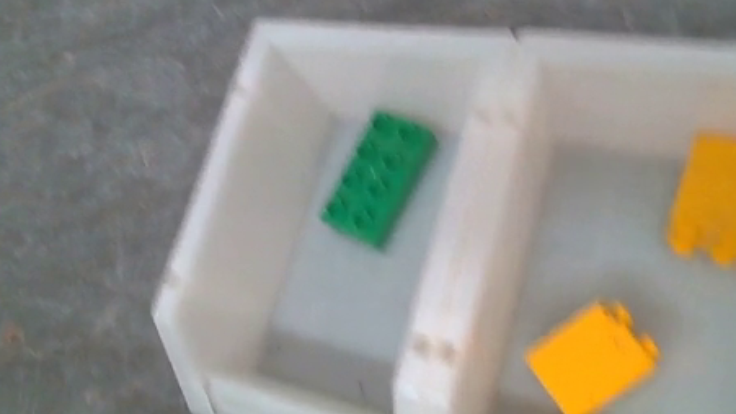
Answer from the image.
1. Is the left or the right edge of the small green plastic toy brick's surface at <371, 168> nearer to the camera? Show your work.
Normal (right, down, forward): [-0.33, -0.28, -0.90]
Result: Right
